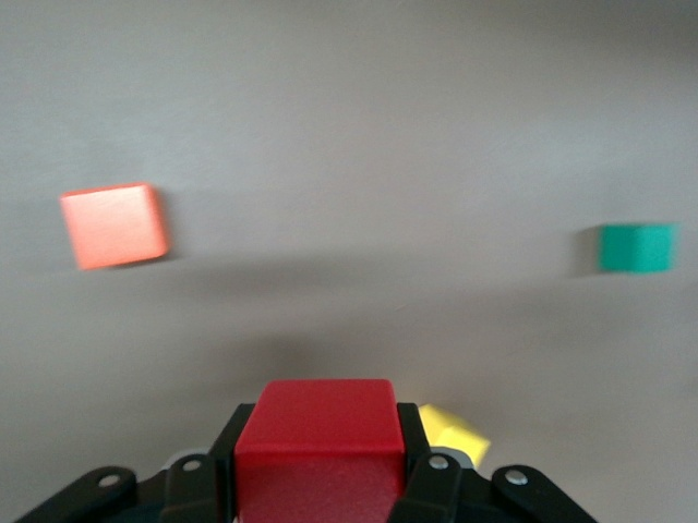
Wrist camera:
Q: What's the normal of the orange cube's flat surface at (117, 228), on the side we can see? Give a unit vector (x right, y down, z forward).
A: x=0.29, y=0.12, z=-0.95
